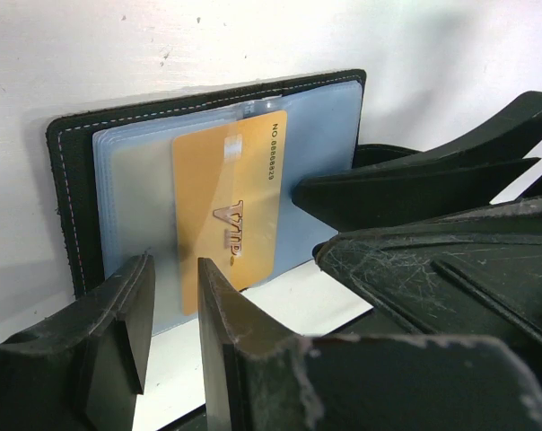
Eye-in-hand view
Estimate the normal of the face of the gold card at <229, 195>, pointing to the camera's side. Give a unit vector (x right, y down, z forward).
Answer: x=0.70, y=0.36, z=-0.62
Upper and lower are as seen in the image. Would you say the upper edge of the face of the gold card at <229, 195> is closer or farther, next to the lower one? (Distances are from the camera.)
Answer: Closer
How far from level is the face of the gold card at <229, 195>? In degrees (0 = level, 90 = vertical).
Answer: 2°
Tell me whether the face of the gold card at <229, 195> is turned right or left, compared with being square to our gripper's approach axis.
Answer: Right
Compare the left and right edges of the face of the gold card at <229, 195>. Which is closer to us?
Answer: Left
